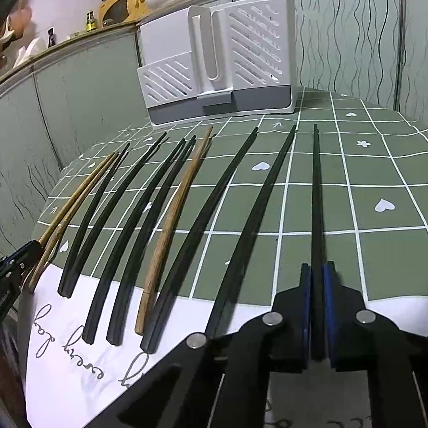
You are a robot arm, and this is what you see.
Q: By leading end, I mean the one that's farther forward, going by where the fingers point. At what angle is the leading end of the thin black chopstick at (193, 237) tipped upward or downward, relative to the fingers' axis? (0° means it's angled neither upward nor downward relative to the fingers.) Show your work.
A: Ends: upper (258, 127); lower (147, 352)
Axis, lower to upper (right, down, forward): [0.37, -0.70, 0.61]
Fingers: [0.39, -0.26, 0.89]
Result: 30° up
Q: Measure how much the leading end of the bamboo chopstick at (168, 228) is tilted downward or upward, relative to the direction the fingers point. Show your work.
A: Ends: upper (213, 127); lower (141, 335)
Axis, lower to upper (right, down, forward): [0.17, -0.69, 0.70]
Fingers: [0.39, -0.26, 0.89]
Result: 29° up
